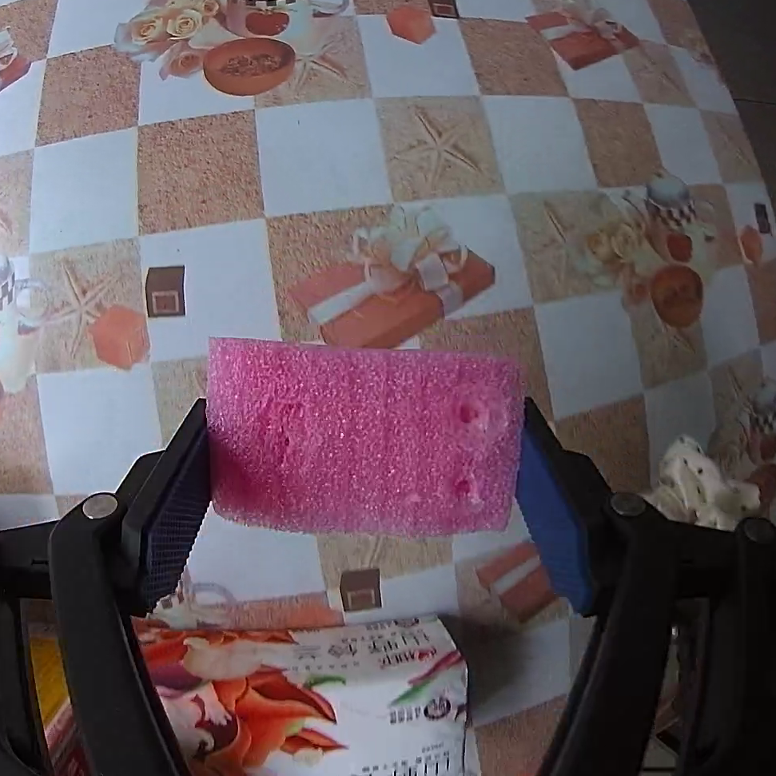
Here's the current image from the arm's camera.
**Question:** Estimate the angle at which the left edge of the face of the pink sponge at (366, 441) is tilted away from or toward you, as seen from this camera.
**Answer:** Toward by 2°

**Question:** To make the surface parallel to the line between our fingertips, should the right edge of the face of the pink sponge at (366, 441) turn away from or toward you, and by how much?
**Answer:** 0°

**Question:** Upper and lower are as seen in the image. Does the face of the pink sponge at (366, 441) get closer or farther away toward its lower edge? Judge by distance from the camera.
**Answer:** Farther away

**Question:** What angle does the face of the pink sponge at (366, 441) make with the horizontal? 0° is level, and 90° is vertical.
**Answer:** 8°

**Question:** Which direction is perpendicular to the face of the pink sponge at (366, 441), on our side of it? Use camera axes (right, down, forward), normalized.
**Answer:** (0.07, 0.11, -0.99)

